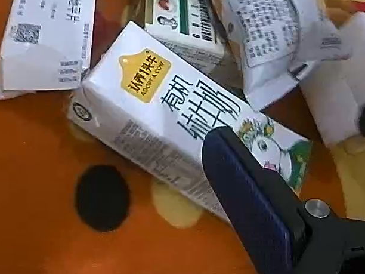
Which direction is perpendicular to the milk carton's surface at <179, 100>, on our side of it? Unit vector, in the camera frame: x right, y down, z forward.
x=0.42, y=-0.35, z=-0.84

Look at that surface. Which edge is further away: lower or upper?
upper

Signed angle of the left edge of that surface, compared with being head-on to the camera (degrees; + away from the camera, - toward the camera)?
-26

